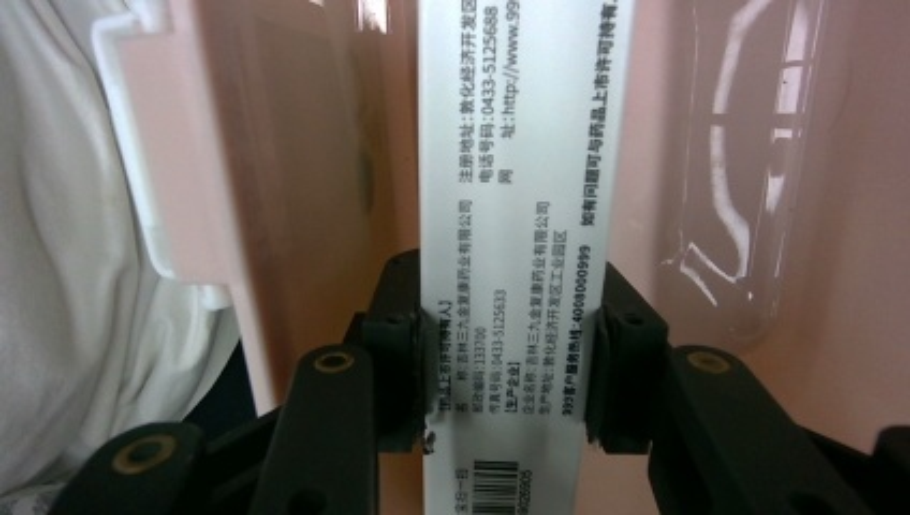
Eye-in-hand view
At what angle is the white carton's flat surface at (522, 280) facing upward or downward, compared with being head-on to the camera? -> Down by 19 degrees
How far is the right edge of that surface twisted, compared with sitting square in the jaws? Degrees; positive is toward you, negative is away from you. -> 1
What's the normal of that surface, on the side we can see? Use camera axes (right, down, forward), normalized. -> [-0.01, 0.28, -0.96]
